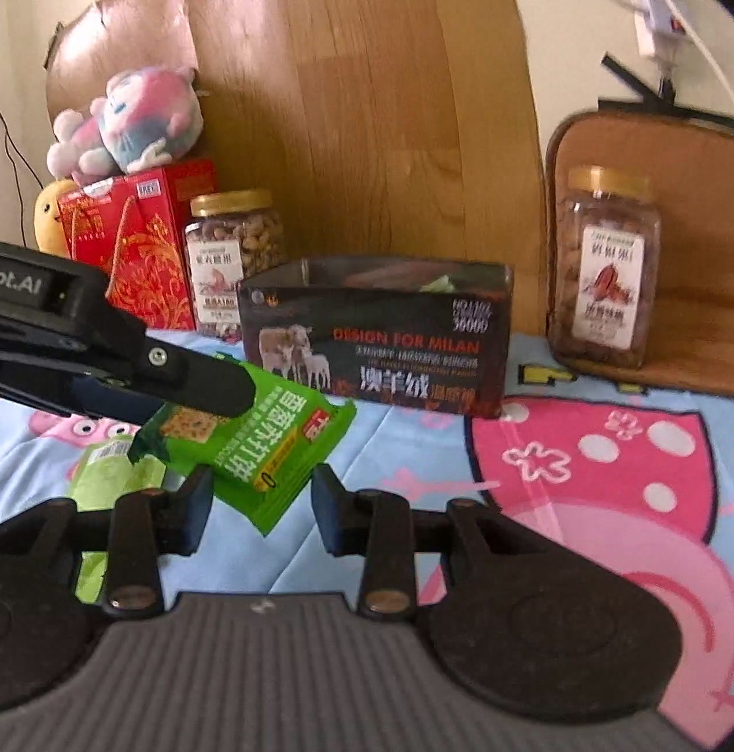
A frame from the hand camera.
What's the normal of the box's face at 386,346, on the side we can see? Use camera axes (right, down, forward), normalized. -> [-0.32, 0.38, -0.86]
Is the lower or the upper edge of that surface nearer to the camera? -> upper
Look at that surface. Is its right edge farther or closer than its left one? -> closer
